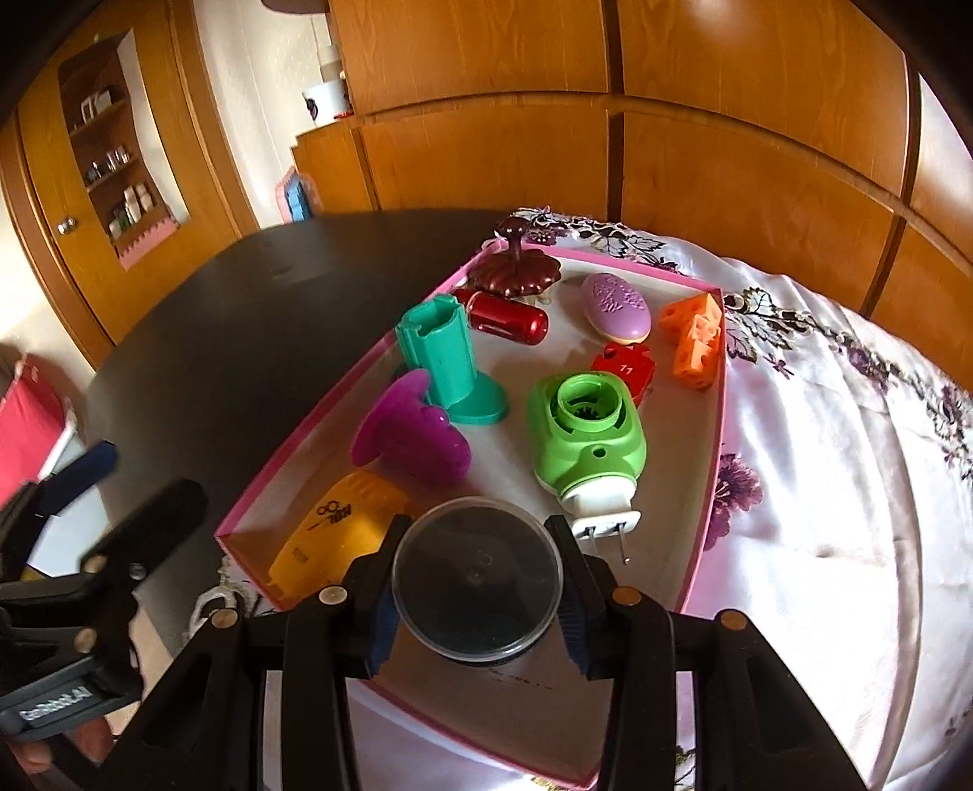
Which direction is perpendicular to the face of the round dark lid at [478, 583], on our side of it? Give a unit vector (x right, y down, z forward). [-0.07, -0.52, -0.85]
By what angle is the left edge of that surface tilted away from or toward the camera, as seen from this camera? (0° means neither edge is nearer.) Away from the camera by 5°.
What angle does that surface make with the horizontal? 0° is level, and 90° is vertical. 13°.
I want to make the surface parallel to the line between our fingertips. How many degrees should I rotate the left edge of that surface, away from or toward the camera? Turn it toward the camera by 5°.
